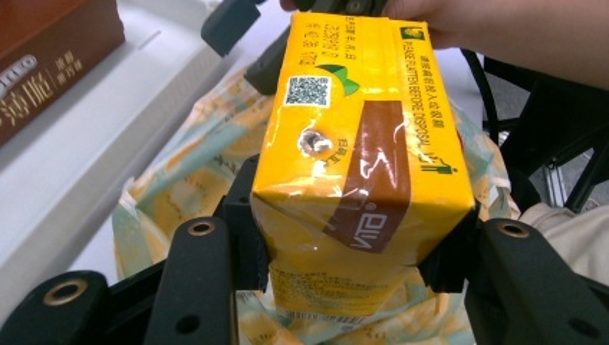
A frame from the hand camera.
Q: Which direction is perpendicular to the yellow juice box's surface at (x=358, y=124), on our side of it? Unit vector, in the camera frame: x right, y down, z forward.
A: x=0.07, y=-0.53, z=-0.84
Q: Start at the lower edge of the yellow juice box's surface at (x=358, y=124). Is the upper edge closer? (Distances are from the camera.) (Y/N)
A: N
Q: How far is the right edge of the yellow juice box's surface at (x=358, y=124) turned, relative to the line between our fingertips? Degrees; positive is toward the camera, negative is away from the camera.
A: -4
